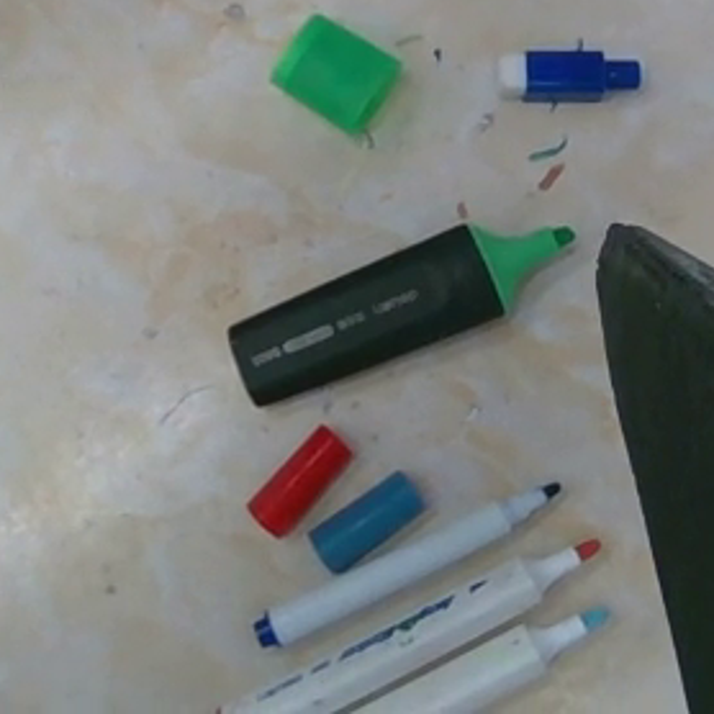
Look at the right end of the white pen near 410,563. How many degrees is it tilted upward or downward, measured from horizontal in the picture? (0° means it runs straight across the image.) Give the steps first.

Ends: right 560,487; left 257,640
Result: upward by 27°

